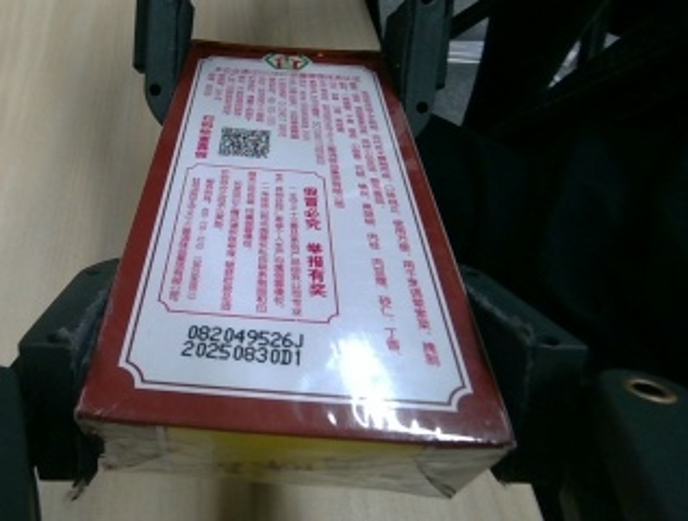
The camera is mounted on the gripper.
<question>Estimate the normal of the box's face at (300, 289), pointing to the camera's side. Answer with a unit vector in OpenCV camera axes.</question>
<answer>[0.21, -0.62, -0.76]</answer>
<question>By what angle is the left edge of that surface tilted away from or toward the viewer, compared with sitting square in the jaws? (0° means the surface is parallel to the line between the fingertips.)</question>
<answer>2° toward the viewer</answer>
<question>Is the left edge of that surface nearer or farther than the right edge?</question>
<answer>Nearer</answer>
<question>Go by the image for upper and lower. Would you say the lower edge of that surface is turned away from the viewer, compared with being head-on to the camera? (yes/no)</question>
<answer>No</answer>
